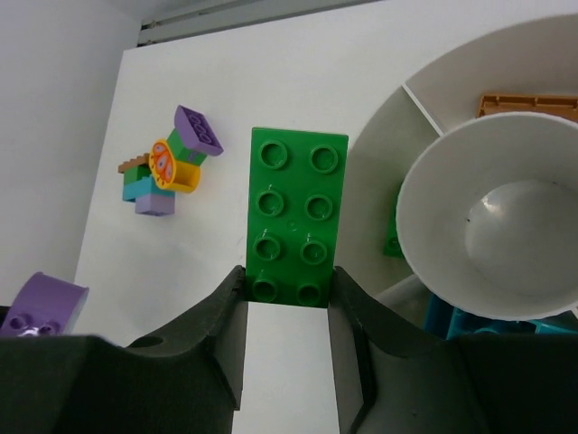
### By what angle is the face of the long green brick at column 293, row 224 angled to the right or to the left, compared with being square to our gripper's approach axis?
6° left

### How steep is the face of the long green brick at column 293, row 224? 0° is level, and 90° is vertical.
39°

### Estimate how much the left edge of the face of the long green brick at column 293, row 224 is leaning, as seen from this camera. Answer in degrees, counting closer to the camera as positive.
-5

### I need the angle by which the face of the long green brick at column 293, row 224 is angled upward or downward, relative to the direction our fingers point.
36° up

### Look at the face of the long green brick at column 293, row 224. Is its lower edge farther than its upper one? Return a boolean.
true

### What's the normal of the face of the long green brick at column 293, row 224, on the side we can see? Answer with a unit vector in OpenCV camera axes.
[-0.09, 0.21, -0.97]

